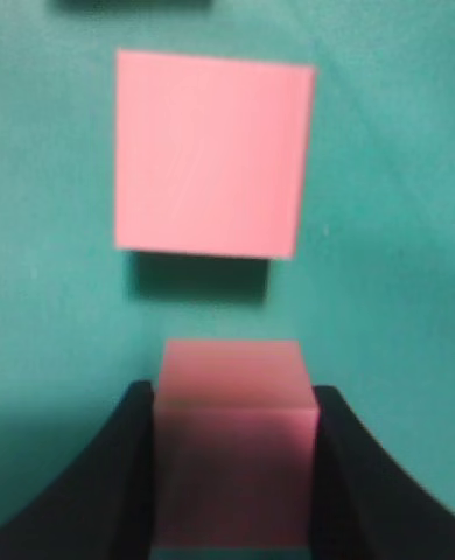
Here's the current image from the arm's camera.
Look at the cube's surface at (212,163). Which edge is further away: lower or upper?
Lower
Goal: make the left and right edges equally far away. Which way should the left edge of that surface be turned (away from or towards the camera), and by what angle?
0°
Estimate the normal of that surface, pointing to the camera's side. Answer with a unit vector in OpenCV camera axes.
(0.03, 0.35, -0.94)
